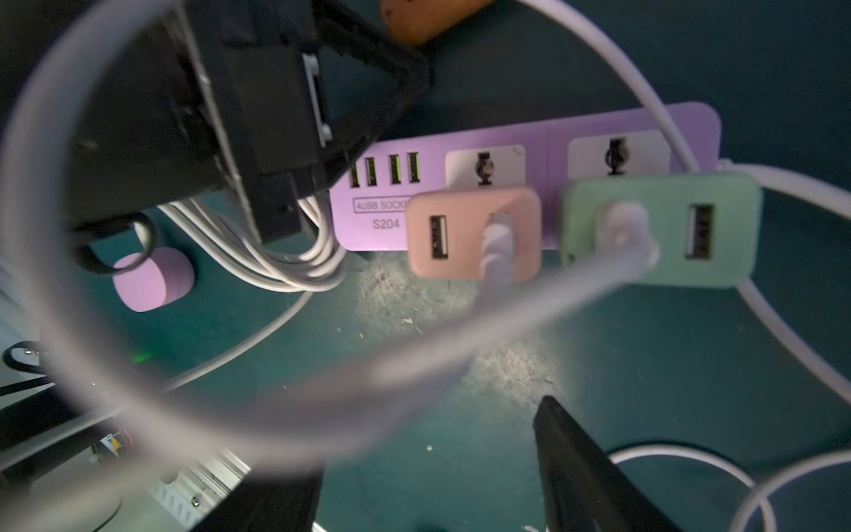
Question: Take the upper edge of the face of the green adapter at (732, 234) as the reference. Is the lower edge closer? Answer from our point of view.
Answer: no

